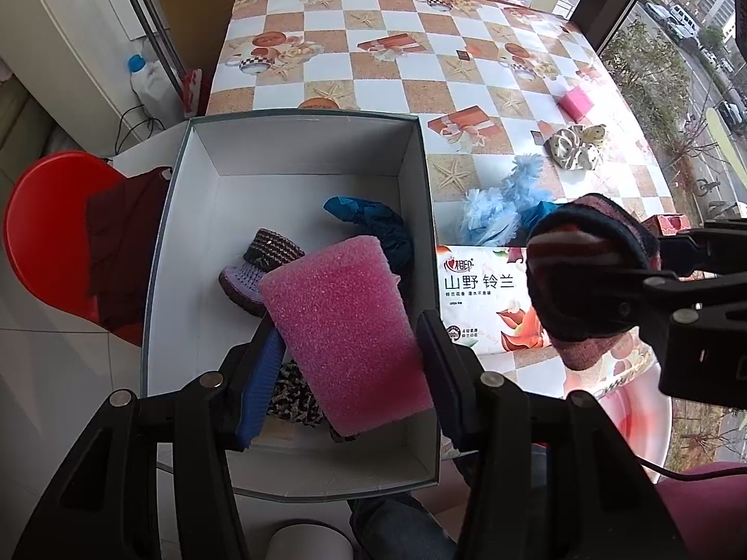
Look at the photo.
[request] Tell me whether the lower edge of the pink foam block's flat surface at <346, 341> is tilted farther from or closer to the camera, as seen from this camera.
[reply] farther from the camera
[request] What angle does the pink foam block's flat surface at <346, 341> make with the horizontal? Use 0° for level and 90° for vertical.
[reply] 19°
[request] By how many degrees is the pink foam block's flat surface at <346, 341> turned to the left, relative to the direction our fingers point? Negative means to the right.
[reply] -1
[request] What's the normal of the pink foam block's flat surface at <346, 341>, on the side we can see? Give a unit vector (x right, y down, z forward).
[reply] [0.10, 0.14, -0.98]
